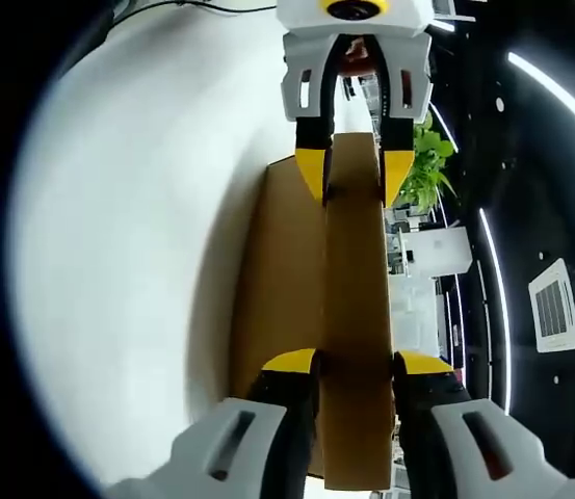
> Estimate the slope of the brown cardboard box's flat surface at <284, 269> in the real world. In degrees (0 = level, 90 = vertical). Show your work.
Normal (right, down, forward): [-0.58, -0.44, -0.68]
Up: [0.82, -0.14, -0.56]
Result: 88°
